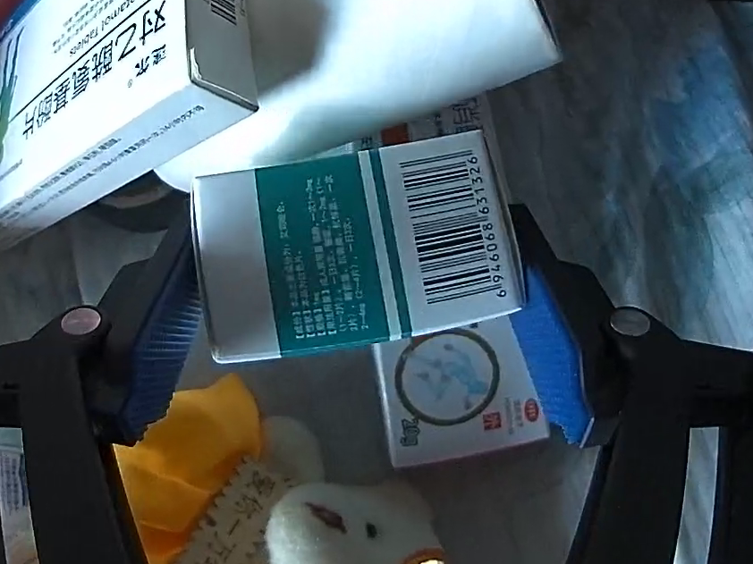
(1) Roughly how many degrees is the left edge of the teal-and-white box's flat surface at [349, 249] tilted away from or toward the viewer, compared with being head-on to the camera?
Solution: 3 deg away from the viewer
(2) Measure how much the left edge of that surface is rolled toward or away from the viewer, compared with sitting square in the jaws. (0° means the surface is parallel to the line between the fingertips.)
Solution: 3 deg away from the viewer
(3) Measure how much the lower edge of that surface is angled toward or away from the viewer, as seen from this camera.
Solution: 3 deg toward the viewer
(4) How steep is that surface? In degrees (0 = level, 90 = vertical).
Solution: 4 deg
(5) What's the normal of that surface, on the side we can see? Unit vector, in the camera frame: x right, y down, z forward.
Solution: x=0.00, y=0.00, z=-1.00
